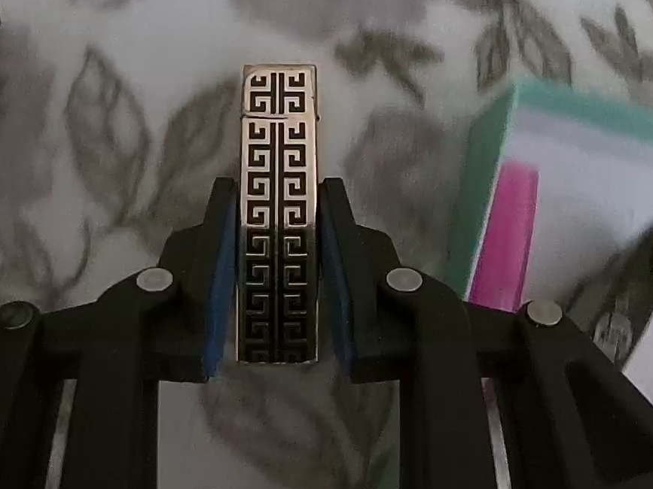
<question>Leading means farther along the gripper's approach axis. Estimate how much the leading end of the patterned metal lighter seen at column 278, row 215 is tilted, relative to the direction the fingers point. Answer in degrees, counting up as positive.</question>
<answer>49</answer>
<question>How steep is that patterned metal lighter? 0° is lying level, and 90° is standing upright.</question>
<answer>3°</answer>
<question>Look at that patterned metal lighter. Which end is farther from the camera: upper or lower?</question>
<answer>The upper end</answer>
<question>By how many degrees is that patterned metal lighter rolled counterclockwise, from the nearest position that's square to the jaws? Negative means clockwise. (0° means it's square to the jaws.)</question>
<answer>-3</answer>
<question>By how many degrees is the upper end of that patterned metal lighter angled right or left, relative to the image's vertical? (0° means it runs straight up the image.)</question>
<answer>Right by 2°</answer>
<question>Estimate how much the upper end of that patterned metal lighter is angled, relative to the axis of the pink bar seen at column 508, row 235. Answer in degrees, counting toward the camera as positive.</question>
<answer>-4</answer>
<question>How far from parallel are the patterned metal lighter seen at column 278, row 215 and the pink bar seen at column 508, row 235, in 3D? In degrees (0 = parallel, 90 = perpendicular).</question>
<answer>14°</answer>
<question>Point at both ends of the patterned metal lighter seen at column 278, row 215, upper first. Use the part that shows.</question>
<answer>column 283, row 64 and column 271, row 365</answer>
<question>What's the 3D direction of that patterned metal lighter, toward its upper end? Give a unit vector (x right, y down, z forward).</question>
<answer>(0.01, -1.00, 0.08)</answer>
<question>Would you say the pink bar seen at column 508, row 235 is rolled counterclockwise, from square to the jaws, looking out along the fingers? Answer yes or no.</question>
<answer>No</answer>
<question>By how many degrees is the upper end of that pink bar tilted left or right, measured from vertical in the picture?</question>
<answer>Right by 10°</answer>
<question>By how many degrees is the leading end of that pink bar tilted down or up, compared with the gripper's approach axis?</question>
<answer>Up by 53°</answer>
